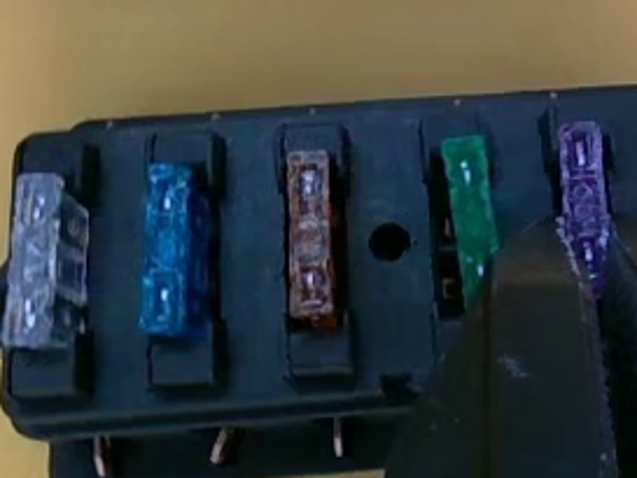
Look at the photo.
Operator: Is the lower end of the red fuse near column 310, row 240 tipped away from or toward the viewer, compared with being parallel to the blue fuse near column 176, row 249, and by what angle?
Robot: 4 degrees toward the viewer
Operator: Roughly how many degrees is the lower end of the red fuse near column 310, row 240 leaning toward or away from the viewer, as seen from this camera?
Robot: 17 degrees toward the viewer
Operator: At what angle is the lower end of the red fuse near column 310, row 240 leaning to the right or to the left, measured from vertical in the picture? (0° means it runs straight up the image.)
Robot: 2 degrees to the right
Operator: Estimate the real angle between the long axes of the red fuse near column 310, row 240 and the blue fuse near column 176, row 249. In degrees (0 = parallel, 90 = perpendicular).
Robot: 4 degrees
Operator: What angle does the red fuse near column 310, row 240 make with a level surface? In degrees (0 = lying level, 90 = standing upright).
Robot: 5 degrees
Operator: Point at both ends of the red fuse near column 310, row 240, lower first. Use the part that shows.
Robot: column 314, row 329 and column 307, row 152
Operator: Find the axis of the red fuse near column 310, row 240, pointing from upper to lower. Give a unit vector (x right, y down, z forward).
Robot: (0.05, 0.96, -0.29)
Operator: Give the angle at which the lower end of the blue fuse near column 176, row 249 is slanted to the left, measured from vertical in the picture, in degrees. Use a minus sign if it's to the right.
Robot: 0
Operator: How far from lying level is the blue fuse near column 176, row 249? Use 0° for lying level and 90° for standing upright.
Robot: 1 degree
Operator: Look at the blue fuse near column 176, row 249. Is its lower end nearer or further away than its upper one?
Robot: nearer
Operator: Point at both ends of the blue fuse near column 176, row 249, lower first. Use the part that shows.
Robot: column 177, row 336 and column 176, row 164
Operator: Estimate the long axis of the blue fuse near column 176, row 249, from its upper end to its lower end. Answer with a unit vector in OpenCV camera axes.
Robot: (0.06, 0.97, -0.23)
